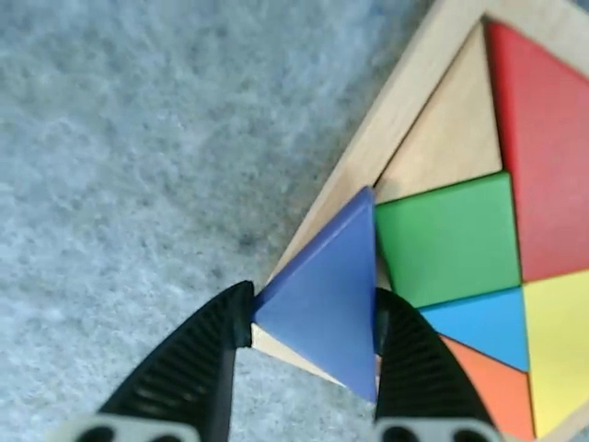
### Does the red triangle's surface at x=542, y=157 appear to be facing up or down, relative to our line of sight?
Down

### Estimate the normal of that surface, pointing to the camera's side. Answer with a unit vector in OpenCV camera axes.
x=-0.03, y=0.44, z=-0.90

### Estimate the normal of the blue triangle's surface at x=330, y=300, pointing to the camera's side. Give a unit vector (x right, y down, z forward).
x=-0.09, y=0.38, z=-0.92

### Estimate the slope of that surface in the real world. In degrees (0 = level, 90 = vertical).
5°

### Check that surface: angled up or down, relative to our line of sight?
Down

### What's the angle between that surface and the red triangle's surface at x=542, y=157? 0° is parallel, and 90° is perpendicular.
5°

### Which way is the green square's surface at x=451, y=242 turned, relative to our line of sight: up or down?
Down

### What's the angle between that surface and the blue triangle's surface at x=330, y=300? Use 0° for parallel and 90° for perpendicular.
4°

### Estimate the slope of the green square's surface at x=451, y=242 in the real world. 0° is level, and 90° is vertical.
1°

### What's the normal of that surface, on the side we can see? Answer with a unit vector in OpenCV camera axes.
x=-0.05, y=0.43, z=-0.90

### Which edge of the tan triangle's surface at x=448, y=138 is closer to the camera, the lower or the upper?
The upper edge

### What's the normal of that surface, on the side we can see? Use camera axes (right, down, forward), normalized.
x=-0.08, y=0.43, z=-0.90

